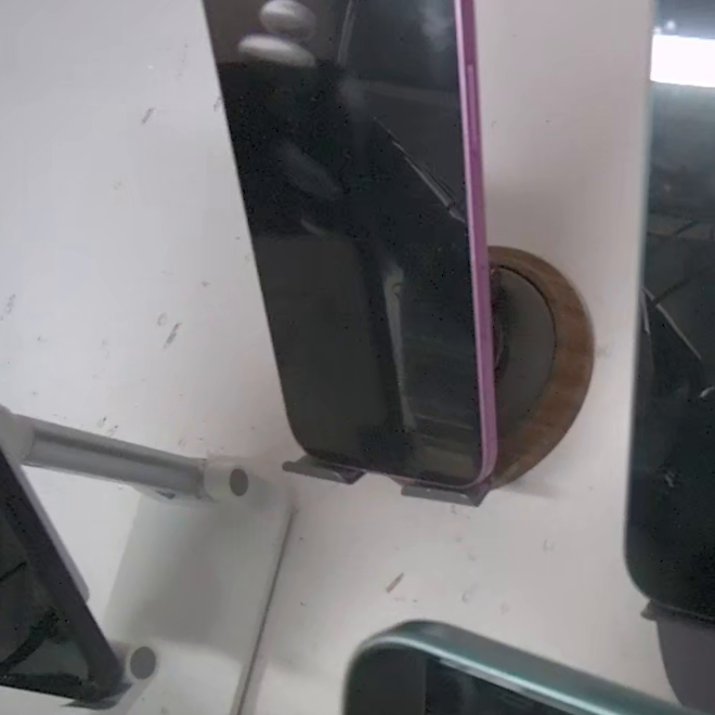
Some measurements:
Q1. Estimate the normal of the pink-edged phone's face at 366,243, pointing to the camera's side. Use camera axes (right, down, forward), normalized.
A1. (-0.56, 0.27, -0.78)

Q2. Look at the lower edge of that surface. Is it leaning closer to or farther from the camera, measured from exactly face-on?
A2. farther

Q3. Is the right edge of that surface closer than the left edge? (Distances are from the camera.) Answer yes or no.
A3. yes

